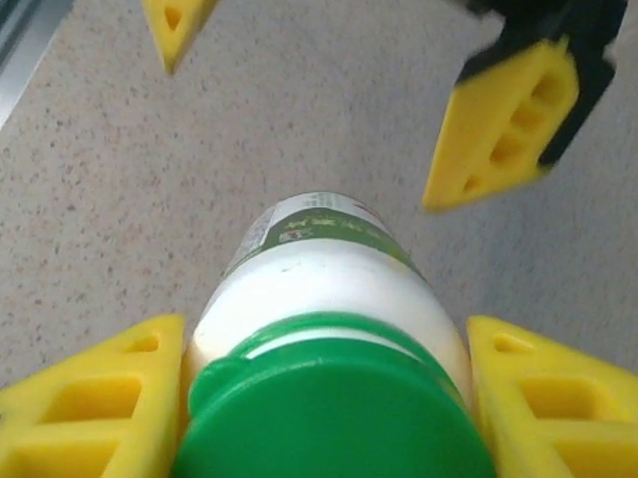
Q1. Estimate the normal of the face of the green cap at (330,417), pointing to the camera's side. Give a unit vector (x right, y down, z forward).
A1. [0.01, 0.11, -0.99]

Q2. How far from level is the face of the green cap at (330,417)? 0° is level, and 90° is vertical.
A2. 29 degrees.

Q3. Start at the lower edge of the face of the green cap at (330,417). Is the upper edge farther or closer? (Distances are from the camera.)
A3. Closer.

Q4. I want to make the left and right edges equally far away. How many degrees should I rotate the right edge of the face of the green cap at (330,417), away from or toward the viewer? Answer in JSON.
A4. {"turn": "toward", "degrees": 2}

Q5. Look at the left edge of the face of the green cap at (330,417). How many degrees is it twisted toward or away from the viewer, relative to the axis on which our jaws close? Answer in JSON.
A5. {"direction": "toward", "degrees": 2}

